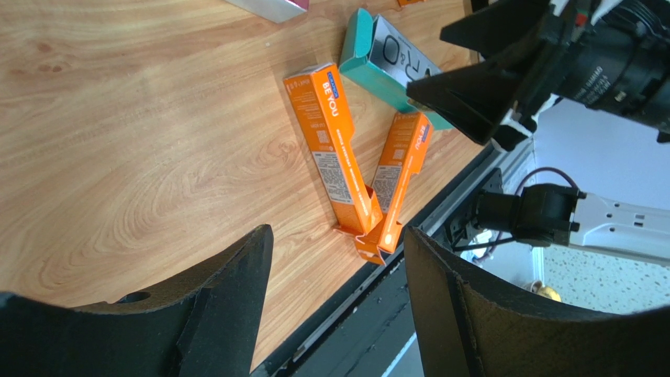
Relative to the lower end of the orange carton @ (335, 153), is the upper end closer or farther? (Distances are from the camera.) closer
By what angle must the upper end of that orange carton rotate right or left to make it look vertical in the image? turn it right by 20°
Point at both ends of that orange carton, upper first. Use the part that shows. (304, 68) and (364, 234)
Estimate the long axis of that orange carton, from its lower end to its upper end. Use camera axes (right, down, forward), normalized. (-0.33, -0.87, -0.38)
